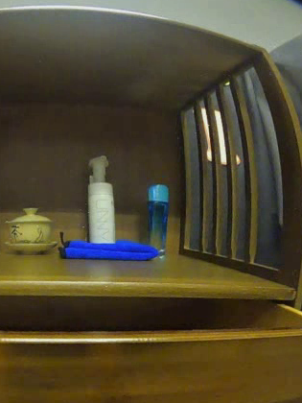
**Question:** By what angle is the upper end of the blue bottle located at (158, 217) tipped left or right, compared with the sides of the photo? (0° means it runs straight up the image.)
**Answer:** 2 degrees right

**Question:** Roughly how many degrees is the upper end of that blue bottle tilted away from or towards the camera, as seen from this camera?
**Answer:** 8 degrees towards

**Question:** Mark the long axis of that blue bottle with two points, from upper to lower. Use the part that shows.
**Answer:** (158, 184) and (156, 251)

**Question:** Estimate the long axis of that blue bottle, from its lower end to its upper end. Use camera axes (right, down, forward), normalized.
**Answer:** x=0.04, y=-1.00, z=-0.08

